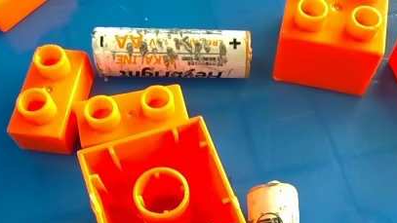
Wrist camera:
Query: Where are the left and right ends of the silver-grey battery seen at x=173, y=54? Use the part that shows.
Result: x=92, y=52 and x=251, y=55
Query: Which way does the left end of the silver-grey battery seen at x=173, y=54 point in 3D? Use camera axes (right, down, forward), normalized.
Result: x=-1.00, y=0.00, z=0.04
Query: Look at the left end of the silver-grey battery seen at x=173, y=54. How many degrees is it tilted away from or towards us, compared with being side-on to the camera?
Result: 6° away from us.
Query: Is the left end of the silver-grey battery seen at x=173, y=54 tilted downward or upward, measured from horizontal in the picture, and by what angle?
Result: 1° upward.
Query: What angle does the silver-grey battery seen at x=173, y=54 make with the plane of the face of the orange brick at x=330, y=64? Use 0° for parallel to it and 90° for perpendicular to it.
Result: 13°.
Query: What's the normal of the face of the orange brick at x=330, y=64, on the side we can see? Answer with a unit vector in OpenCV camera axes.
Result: x=-0.26, y=0.75, z=-0.61
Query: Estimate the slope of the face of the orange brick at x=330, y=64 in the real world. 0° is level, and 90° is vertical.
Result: 87°.
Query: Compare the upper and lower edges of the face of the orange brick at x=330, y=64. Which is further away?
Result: The lower edge.
